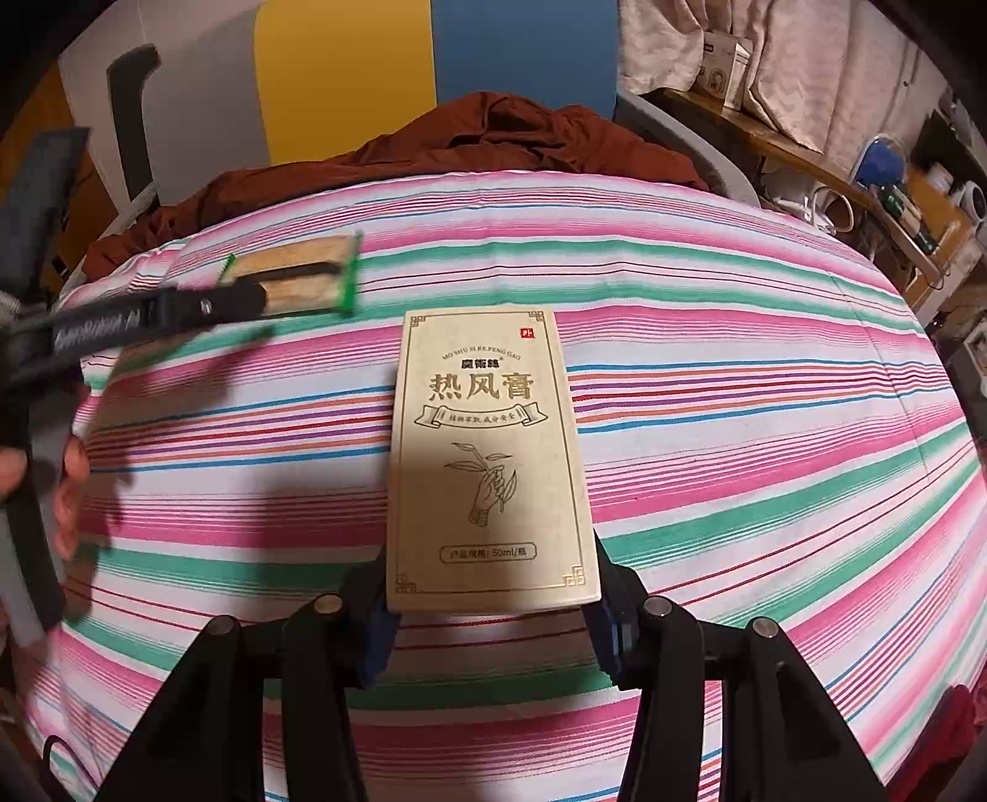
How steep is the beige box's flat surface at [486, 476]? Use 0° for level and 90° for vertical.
1 deg
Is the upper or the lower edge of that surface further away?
Upper
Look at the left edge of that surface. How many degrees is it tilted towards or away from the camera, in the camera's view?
2 deg away
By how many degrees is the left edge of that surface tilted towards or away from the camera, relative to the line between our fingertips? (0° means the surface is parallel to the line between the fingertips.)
1 deg away
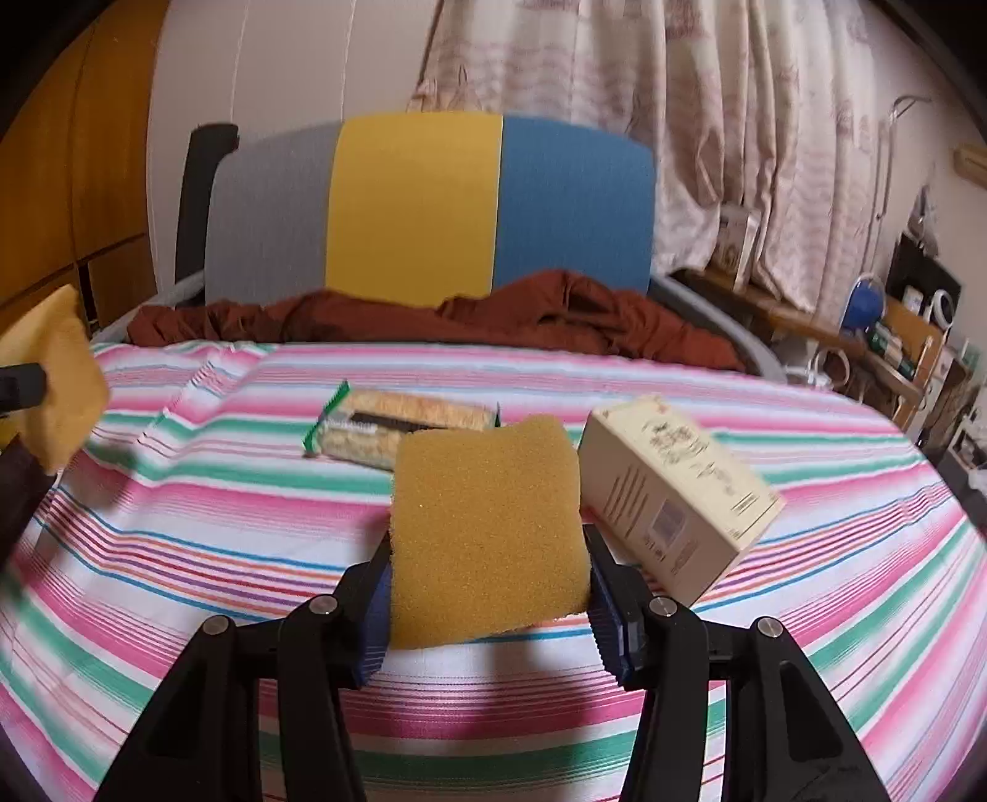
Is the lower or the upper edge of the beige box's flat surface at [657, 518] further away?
Lower
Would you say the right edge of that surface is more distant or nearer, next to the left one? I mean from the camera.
Nearer
